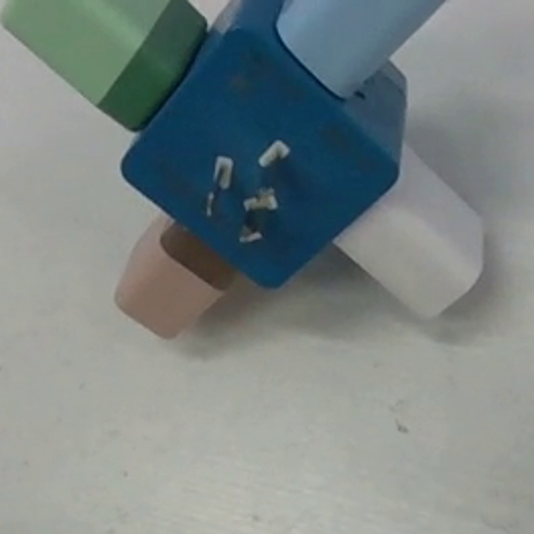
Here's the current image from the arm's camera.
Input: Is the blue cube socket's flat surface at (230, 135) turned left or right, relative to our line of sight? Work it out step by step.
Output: Normal (right, down, forward): [-0.16, 0.54, -0.83]
Result: Left.
